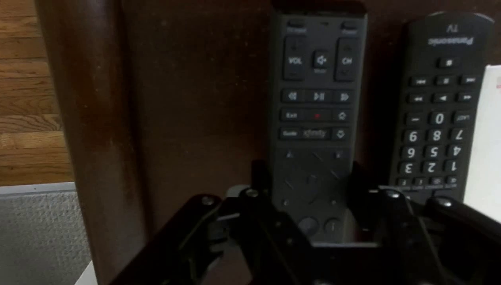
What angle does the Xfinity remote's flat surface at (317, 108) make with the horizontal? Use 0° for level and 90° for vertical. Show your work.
Normal (right, down, forward): x=0.03, y=0.28, z=-0.96
Up: x=0.03, y=0.31, z=-0.95
Result: 1°
